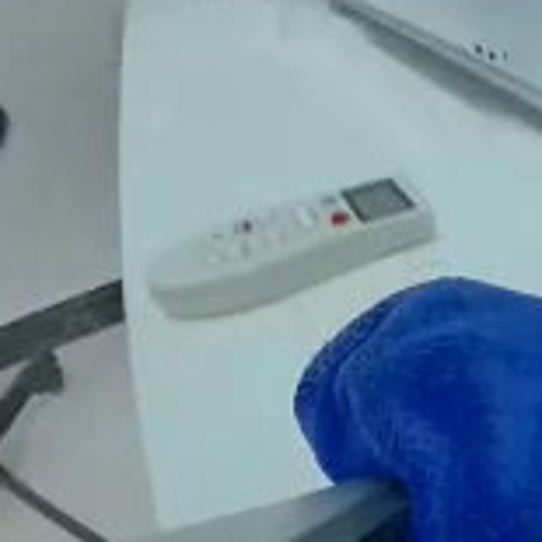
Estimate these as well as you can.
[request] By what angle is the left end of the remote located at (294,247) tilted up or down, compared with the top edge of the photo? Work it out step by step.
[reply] Ends: left (150,295); right (429,204)
Result: 18° down
